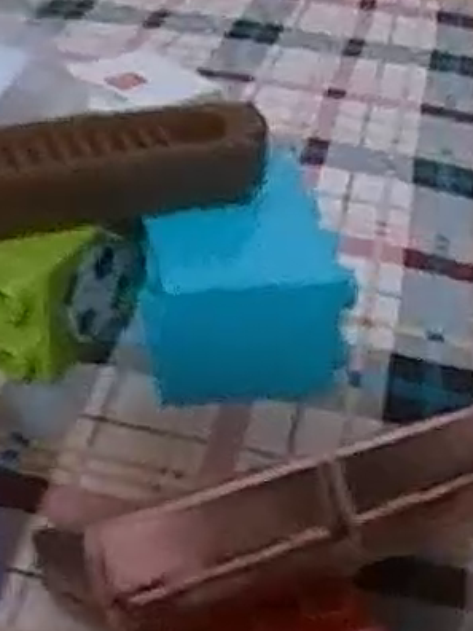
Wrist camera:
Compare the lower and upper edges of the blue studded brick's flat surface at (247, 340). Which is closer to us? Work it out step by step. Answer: Normal (right, down, forward): x=0.21, y=0.57, z=-0.80
Result: The upper edge
